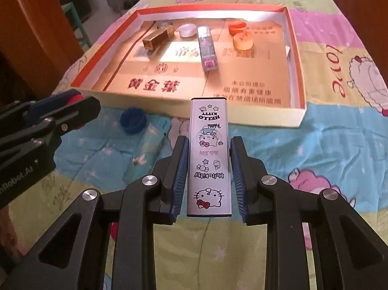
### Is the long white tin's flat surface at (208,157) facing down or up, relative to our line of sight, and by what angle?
17° up

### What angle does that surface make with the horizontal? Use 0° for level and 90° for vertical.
8°

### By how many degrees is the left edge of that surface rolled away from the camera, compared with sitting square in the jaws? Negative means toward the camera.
3

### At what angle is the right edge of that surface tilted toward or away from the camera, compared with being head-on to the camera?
4° toward the camera

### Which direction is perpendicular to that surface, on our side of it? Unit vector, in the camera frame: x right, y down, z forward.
(-0.13, -0.35, -0.93)

